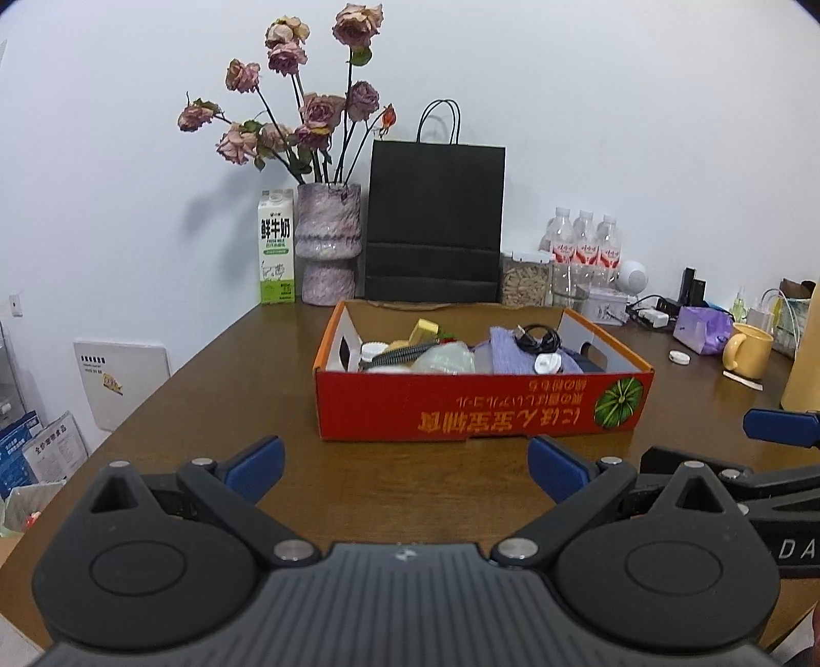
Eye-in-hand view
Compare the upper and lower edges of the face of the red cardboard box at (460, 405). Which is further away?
the lower edge
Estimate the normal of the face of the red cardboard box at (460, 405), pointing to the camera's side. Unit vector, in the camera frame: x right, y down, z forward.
[0.06, 0.40, -0.92]
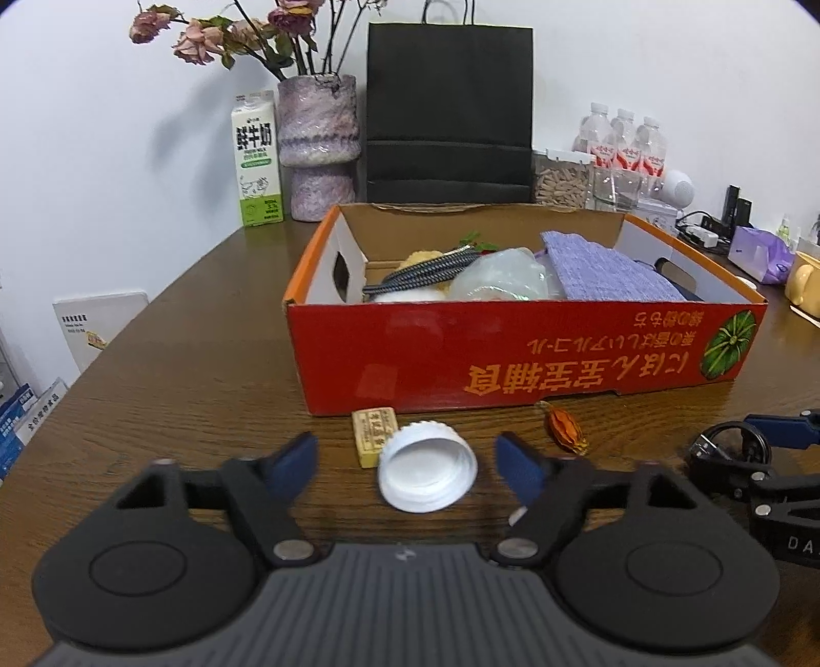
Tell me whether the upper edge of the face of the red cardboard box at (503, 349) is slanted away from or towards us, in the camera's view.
towards us
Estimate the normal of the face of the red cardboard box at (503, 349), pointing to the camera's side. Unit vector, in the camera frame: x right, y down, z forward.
[0.07, 0.57, -0.82]
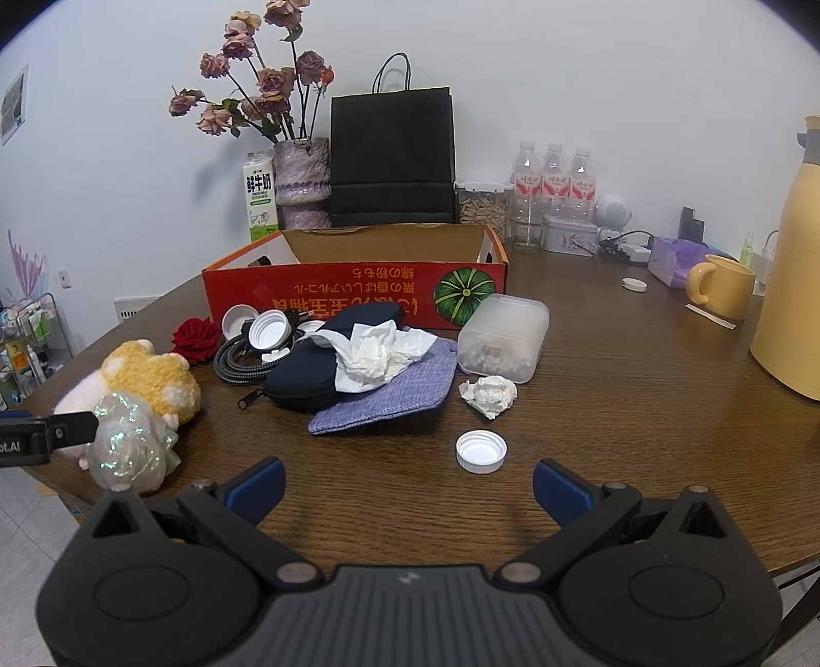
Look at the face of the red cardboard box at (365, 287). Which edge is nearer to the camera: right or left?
the right edge
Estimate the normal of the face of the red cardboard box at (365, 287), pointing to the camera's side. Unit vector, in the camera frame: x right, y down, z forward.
[-0.10, 0.47, -0.88]
